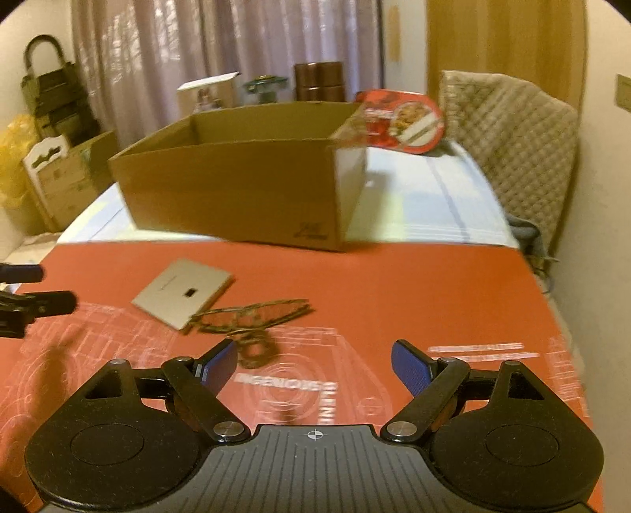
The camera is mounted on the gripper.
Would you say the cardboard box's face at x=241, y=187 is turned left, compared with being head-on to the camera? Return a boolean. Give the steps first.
Normal (right, down, forward): x=-0.28, y=0.64, z=-0.72
Result: true
